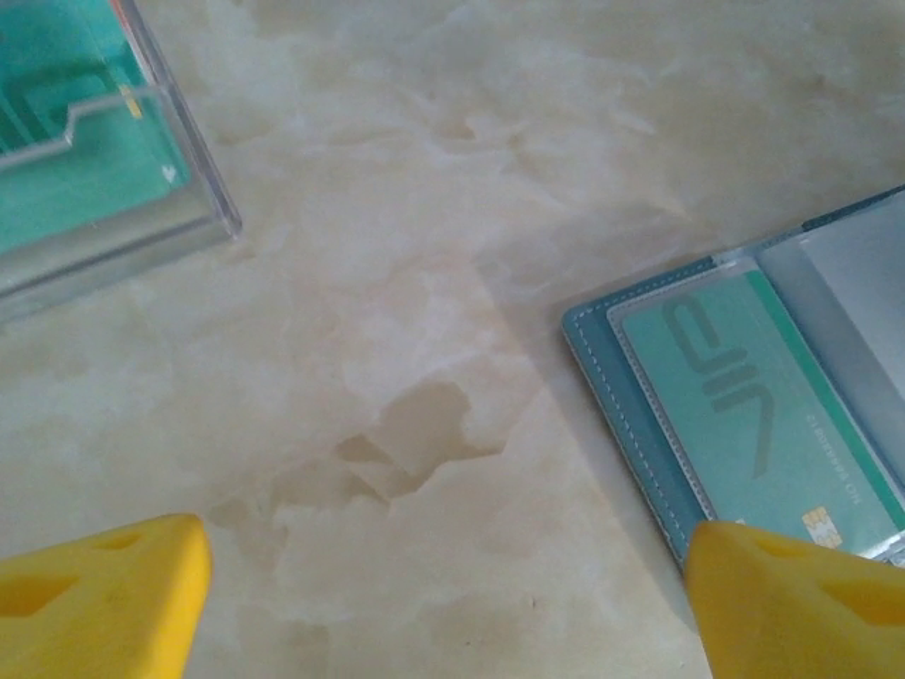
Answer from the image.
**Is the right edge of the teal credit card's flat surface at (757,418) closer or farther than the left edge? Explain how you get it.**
Normal (right, down, forward): (0.14, -0.35, -0.93)
Result: Farther

